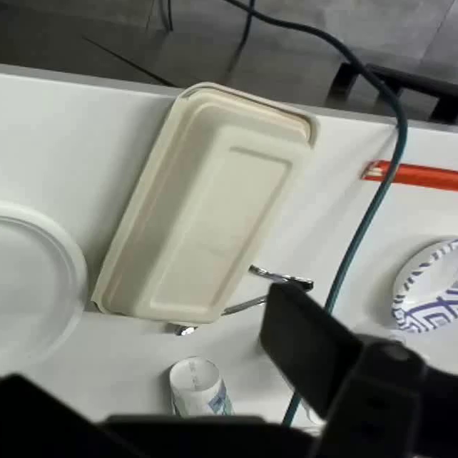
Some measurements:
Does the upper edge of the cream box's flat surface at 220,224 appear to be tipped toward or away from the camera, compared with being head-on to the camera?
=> Toward.
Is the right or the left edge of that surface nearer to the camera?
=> Left.
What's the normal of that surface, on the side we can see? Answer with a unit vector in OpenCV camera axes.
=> (0.53, 0.49, -0.69)
